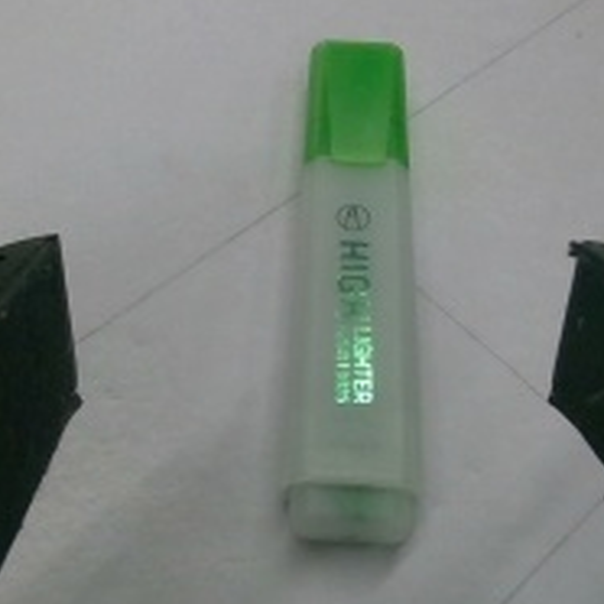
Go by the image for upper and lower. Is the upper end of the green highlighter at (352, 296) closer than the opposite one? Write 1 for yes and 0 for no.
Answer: 0
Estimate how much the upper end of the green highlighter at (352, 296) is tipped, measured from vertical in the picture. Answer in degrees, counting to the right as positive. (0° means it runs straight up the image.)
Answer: 0
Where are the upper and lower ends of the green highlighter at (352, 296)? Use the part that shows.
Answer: (352, 39) and (351, 542)
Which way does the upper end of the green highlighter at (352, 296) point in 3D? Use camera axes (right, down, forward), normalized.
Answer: [0.03, -0.86, 0.51]
